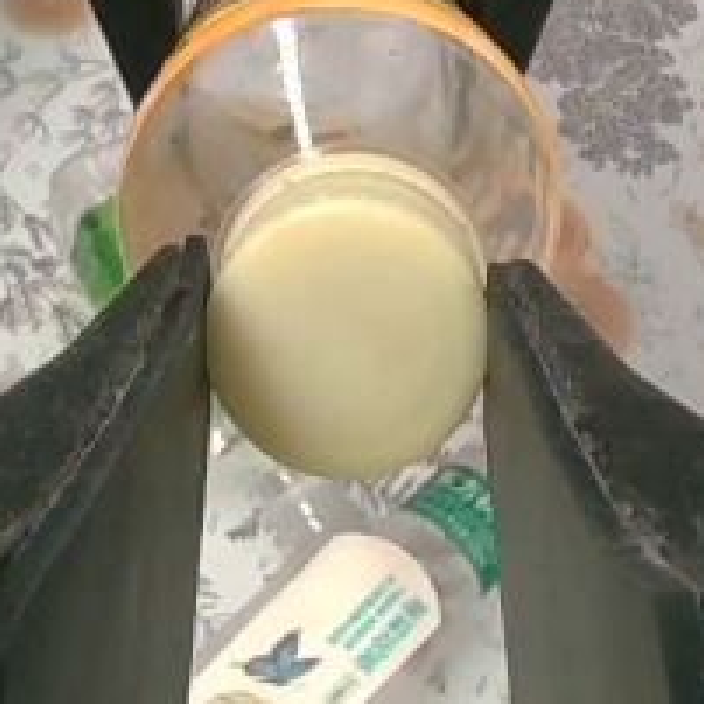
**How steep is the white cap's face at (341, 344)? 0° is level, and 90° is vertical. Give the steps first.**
Normal (right, down, forward): x=0.00, y=0.36, z=-0.93
Up: x=0.20, y=-0.44, z=-0.88
Result: 49 deg

